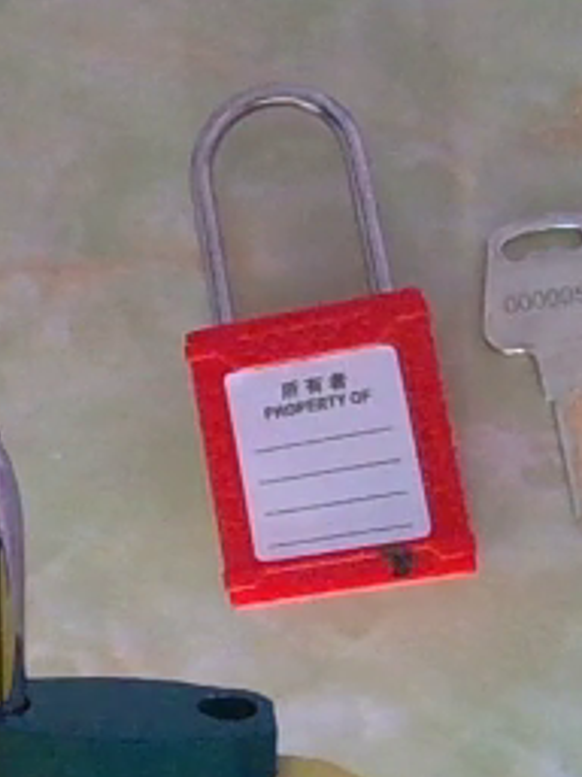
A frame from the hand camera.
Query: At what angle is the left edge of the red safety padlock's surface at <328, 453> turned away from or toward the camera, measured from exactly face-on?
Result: 3 degrees away
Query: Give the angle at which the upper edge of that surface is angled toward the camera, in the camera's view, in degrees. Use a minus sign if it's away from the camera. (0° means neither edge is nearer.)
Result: -3
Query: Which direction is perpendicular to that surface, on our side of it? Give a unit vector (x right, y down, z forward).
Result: [-0.09, -0.11, -0.99]
